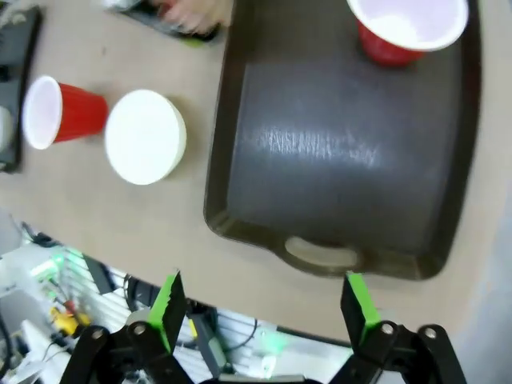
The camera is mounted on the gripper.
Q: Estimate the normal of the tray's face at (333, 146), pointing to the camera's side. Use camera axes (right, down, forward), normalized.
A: x=-0.30, y=0.16, z=-0.94
